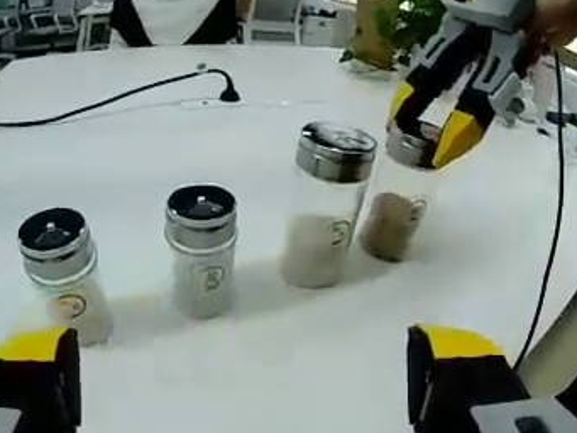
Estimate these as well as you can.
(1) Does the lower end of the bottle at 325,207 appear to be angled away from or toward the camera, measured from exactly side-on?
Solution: away
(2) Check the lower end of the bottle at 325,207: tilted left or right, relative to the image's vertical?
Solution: left
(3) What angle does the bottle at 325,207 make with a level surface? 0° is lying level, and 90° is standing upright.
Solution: 89°
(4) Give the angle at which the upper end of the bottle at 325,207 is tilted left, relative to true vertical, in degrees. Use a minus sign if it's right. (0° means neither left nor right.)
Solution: 1
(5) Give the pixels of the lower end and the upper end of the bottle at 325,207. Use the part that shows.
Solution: 305,288 and 341,124
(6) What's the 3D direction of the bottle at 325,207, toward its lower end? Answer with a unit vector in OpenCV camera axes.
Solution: (-0.13, 0.81, 0.57)
